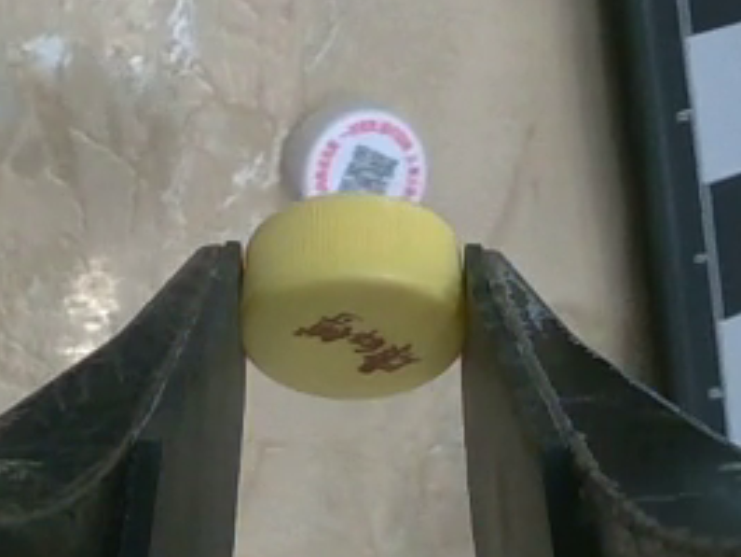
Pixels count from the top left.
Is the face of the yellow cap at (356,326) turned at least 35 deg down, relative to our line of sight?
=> yes
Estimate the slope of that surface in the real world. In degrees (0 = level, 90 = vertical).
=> 43 deg
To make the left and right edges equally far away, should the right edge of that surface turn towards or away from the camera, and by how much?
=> turn it away from the camera by 2 deg
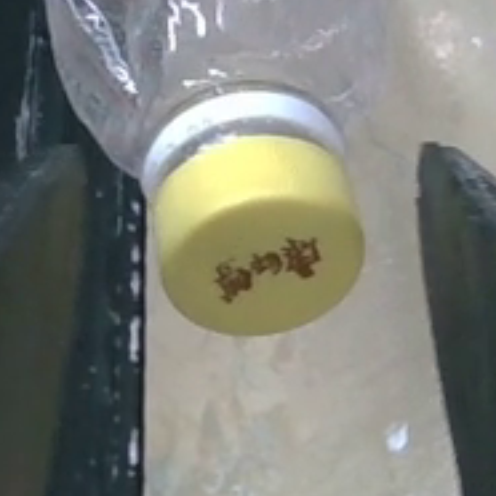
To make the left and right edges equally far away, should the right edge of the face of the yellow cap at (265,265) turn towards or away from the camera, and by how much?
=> turn it towards the camera by 7 deg
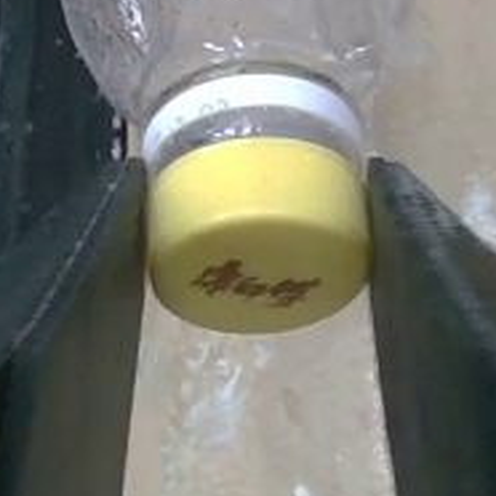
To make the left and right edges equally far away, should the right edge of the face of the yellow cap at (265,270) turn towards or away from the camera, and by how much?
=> turn it towards the camera by 4 deg
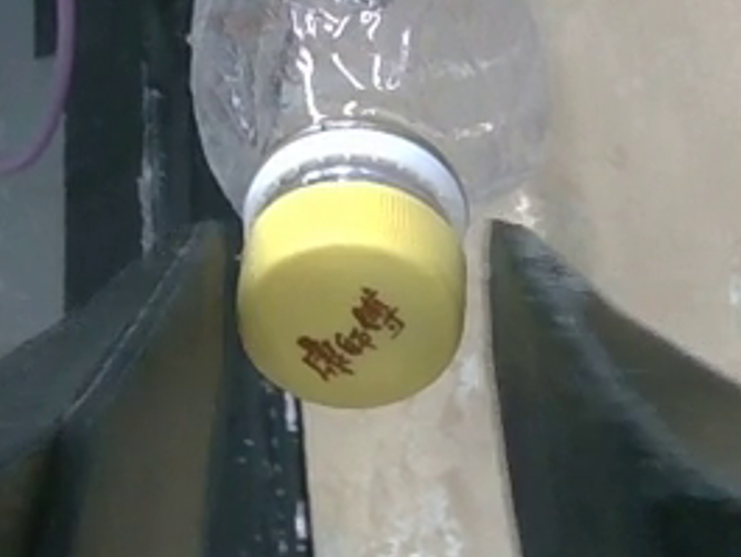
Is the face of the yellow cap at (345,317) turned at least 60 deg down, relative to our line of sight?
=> no
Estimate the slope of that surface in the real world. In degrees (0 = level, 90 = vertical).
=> 48 deg
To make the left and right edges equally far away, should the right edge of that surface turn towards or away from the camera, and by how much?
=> turn it away from the camera by 6 deg
